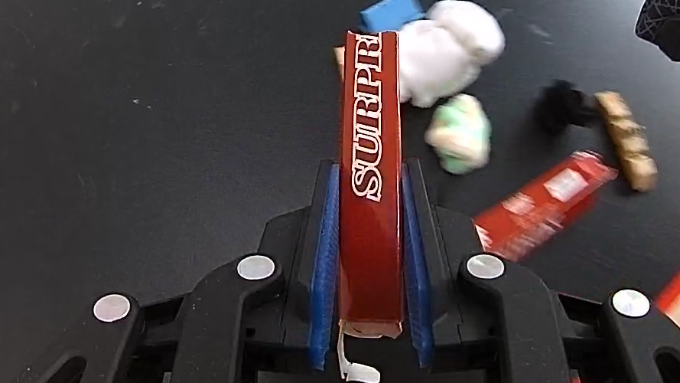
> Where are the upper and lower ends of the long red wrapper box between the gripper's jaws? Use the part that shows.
(369, 31) and (371, 337)
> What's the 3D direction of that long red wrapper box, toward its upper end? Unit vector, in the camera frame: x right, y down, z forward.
[0.02, -0.97, 0.23]
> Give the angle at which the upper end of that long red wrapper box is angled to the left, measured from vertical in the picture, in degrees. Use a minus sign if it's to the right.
0
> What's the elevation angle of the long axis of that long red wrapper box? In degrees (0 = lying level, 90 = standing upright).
6 degrees.
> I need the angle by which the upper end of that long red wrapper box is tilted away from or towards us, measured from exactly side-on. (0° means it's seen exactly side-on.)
Away from us by 16 degrees.
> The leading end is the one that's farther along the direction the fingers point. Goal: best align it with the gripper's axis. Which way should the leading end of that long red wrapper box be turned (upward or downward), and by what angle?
Turn it downward by 46 degrees.
